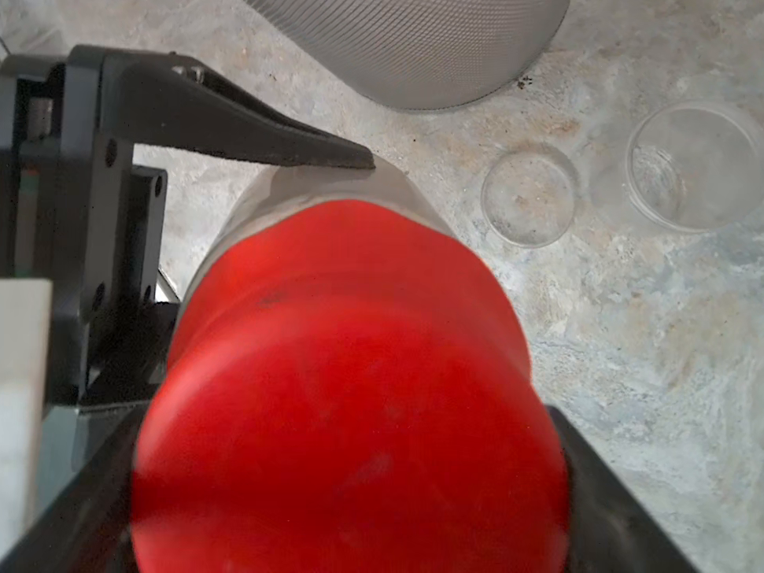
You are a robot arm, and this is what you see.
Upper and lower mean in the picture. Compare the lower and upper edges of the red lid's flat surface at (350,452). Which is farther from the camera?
Lower.

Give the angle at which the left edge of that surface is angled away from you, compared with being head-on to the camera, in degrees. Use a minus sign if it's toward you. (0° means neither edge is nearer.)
-3

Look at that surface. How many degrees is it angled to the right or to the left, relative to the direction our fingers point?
Right by 1°.

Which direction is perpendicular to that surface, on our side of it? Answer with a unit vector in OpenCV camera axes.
[0.10, 0.33, -0.94]

